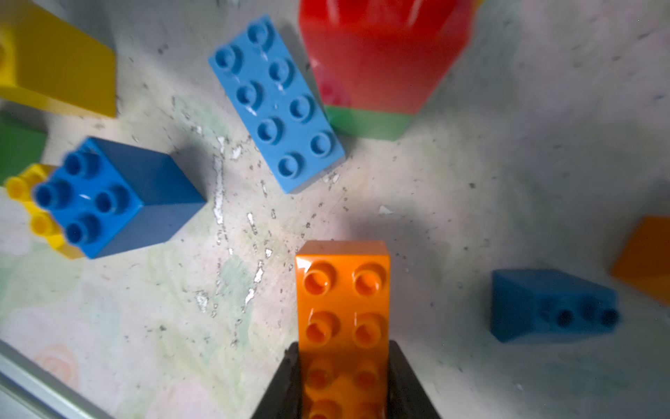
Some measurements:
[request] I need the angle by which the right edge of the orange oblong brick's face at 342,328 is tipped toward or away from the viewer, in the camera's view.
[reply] 1 degree toward
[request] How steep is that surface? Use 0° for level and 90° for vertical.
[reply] 2 degrees
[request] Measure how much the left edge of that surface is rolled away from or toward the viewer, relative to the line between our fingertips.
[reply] 1 degree away
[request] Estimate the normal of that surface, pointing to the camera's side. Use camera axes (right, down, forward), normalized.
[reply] x=-0.04, y=0.03, z=-1.00
